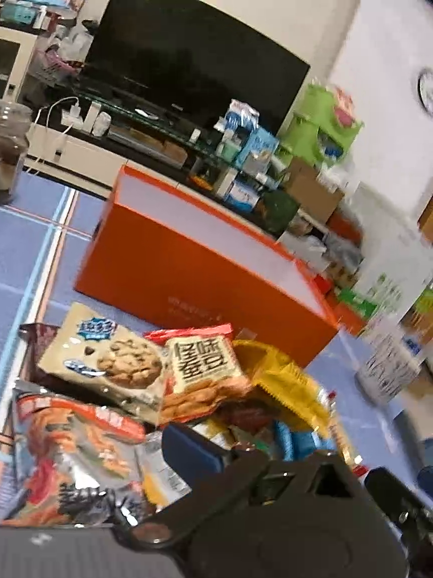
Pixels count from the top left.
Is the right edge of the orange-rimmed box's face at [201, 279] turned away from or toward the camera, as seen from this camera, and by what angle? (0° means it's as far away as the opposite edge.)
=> 8° away
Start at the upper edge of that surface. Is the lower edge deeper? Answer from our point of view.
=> yep
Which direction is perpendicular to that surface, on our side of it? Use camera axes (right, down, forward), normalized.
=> (0.15, 0.51, -0.84)
